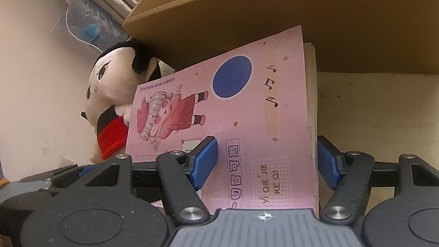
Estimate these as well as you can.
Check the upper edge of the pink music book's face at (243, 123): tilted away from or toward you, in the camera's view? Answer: Away.
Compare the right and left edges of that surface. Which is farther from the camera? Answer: Left.
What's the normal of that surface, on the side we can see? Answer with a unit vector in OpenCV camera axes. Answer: x=-0.62, y=-0.25, z=-0.74
